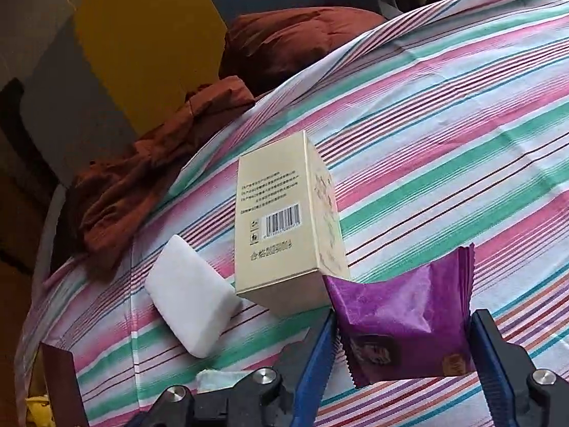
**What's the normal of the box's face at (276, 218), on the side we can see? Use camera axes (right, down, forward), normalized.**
[-0.49, -0.48, -0.73]

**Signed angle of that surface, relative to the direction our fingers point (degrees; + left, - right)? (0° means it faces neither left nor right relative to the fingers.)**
14

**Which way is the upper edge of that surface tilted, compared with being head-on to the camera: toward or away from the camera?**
Away from the camera

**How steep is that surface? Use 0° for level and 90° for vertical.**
1 degree

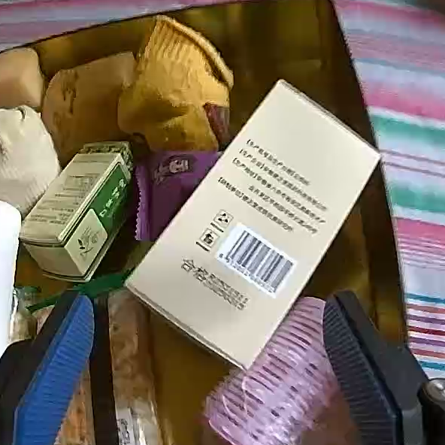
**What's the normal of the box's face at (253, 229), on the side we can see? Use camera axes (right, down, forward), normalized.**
[0.13, -0.22, -0.97]

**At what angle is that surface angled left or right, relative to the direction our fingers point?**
Right by 7 degrees

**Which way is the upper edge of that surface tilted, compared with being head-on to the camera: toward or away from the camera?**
Away from the camera

